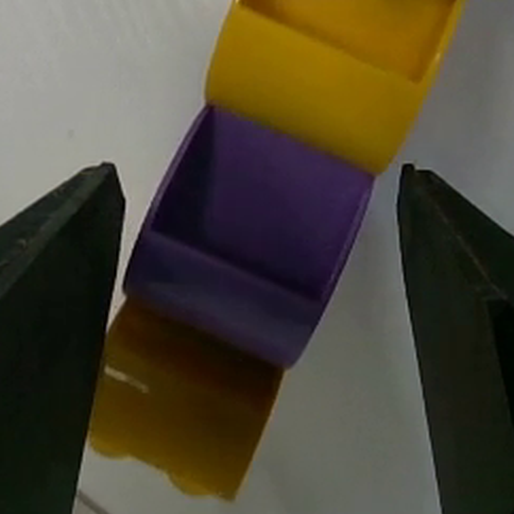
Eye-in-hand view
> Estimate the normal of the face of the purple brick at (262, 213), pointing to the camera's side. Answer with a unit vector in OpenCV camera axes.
(-0.07, 0.14, -0.99)
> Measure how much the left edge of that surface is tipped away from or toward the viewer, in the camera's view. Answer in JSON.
{"direction": "away", "degrees": 4}
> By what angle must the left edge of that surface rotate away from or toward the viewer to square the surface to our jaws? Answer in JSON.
{"turn": "toward", "degrees": 2}
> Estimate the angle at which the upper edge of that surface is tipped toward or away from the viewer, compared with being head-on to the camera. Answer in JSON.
{"direction": "toward", "degrees": 5}
